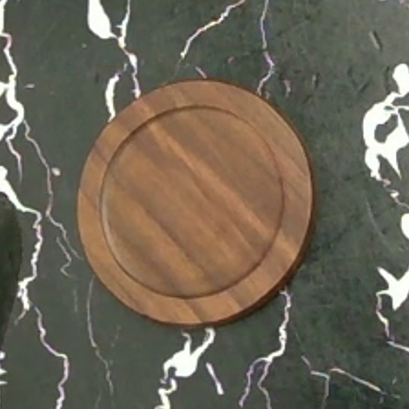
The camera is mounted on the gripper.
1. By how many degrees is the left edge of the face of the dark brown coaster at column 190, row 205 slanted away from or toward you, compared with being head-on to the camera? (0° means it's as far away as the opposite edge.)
away by 19°
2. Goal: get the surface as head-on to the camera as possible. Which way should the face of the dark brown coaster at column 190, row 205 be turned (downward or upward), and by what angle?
turn it down by 7°
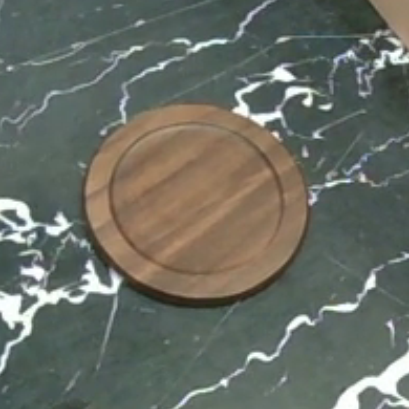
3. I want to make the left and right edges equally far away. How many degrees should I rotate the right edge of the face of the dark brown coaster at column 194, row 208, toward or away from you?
turn it toward me by 4°
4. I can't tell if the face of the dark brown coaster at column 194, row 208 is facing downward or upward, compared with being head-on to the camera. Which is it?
up
